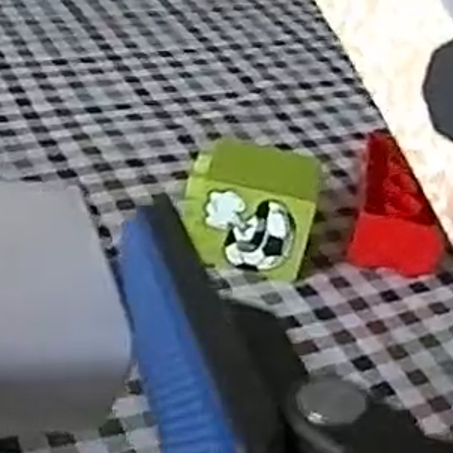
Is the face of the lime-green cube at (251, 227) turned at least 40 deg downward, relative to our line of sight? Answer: No
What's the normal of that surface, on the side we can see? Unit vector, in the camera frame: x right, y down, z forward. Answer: x=-0.14, y=0.51, z=-0.85
